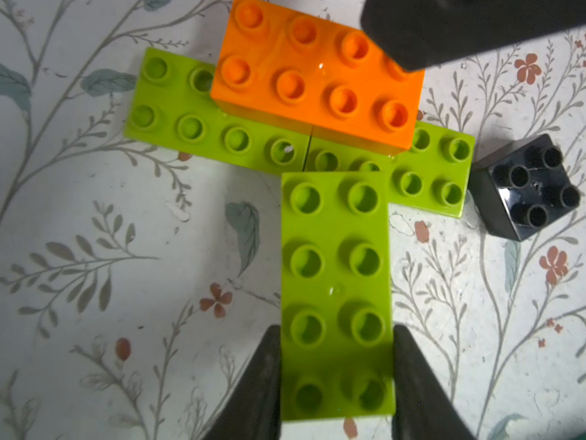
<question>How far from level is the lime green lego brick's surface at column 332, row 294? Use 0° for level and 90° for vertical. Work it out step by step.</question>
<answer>Normal (right, down, forward): [-0.08, 0.00, -1.00]
Up: [-0.05, 0.10, -0.99]
Result: 6°.</answer>
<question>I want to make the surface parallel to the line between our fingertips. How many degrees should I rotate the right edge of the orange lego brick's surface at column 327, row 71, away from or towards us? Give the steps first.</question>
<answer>Normal (right, down, forward): [-0.09, 0.15, -0.98]
Line between the fingertips: [0.99, 0.01, -0.17]
Result: Turn it 4° towards us.</answer>
